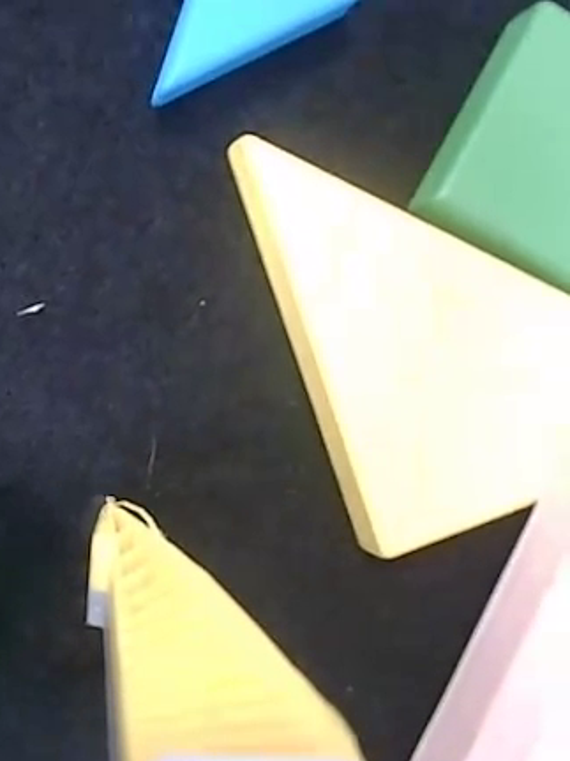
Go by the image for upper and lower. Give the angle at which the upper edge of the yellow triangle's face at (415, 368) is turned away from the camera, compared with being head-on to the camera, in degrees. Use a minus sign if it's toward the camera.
0
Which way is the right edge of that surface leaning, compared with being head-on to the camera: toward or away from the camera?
away
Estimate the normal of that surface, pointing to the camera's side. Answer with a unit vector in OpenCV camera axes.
x=0.32, y=0.02, z=-0.95
